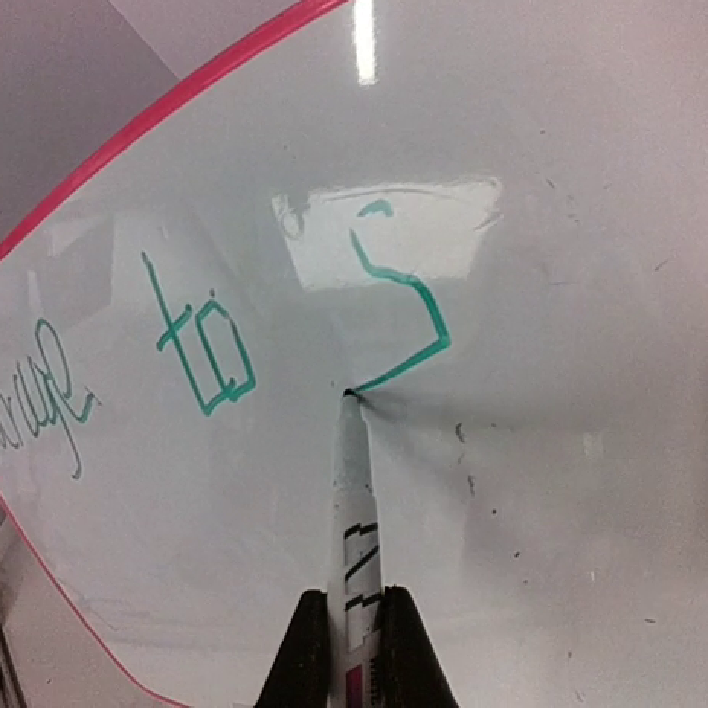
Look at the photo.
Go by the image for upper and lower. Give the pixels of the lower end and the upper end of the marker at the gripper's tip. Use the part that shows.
(x=357, y=707) and (x=353, y=389)
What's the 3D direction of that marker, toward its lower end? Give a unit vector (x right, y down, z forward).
(0.01, 0.51, -0.86)
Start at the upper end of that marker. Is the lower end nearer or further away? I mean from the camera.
Nearer.
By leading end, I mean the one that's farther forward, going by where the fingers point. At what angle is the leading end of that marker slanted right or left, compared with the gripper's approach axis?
1 degree left.
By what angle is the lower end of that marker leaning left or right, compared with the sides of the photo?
1 degree right.
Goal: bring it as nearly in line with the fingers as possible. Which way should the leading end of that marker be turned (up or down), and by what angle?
Turn it 3 degrees down.
